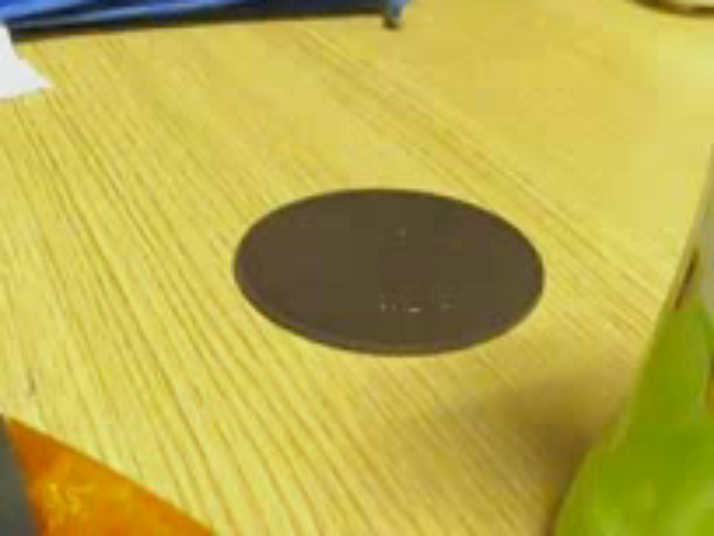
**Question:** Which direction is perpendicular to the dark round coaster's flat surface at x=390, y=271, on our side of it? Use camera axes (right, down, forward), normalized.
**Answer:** (0.08, -0.81, -0.58)

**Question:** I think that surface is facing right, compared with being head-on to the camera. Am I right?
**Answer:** Yes

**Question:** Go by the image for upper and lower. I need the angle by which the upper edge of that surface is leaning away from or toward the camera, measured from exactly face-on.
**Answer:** Away from the camera by 54°

